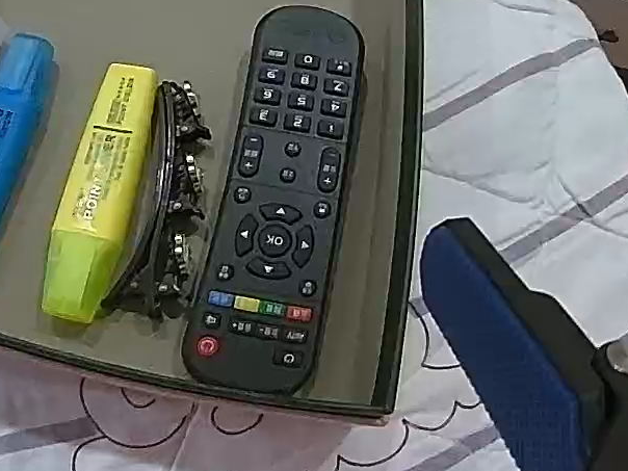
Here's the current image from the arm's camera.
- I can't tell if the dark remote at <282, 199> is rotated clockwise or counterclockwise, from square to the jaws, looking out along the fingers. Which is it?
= clockwise
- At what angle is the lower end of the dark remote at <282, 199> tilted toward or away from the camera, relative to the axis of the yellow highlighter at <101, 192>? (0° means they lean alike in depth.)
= away from the camera by 5°
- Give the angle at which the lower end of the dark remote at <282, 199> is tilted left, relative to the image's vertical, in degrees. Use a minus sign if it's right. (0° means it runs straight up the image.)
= 11
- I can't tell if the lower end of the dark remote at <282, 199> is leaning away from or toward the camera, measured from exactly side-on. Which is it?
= toward the camera
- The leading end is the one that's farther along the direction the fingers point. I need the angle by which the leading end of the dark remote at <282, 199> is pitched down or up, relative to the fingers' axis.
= up by 46°
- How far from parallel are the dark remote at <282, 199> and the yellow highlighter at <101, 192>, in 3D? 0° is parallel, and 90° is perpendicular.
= 5°
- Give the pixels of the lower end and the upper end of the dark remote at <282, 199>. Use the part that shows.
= <241, 389> and <314, 7>
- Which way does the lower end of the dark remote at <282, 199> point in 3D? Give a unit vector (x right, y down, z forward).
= [-0.16, 0.95, -0.25]
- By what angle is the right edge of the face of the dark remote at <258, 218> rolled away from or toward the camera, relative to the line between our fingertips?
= toward the camera by 7°
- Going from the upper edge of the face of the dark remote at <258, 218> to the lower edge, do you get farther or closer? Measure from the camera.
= closer
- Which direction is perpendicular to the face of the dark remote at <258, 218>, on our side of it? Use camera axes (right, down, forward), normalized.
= [0.12, -0.24, -0.96]
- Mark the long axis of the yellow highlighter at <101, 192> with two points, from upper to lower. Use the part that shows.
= <137, 64> and <65, 319>
